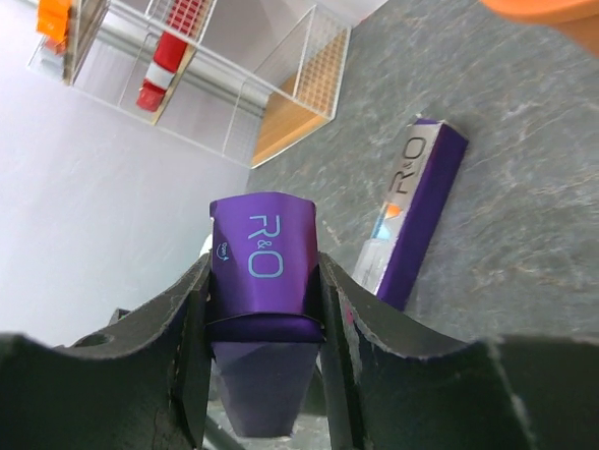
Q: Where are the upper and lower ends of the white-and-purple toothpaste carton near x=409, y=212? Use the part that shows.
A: x=444, y=121 and x=375, y=300
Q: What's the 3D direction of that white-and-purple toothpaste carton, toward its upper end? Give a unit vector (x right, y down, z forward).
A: x=0.36, y=-0.93, z=-0.01
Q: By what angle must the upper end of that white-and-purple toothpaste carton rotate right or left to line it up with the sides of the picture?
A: Turn it 21 deg left
